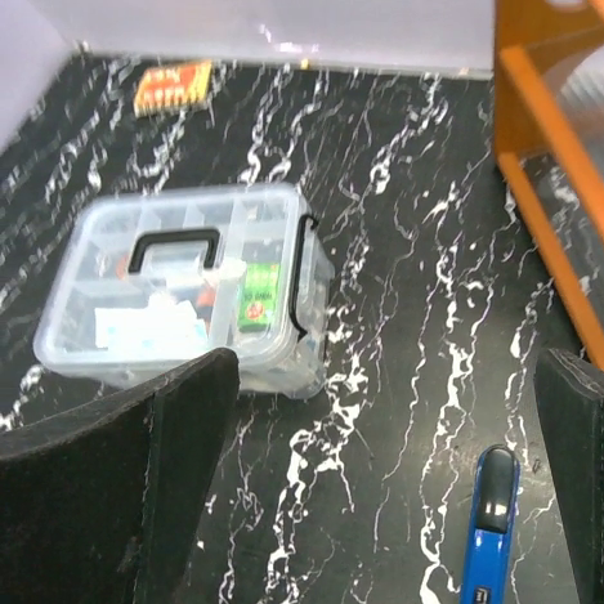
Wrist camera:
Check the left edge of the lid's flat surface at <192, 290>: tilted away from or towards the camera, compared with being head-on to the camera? Away.
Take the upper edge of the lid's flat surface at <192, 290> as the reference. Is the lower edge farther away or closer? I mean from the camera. Closer.
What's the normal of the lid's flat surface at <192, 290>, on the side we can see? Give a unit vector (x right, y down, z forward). (-0.32, -0.38, -0.87)
